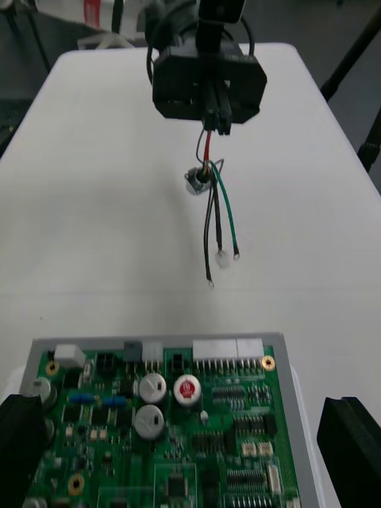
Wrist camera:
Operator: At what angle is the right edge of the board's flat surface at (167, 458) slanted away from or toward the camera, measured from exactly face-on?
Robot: Toward by 5 deg
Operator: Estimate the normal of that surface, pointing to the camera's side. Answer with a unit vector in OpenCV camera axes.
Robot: x=-0.03, y=-0.59, z=-0.81
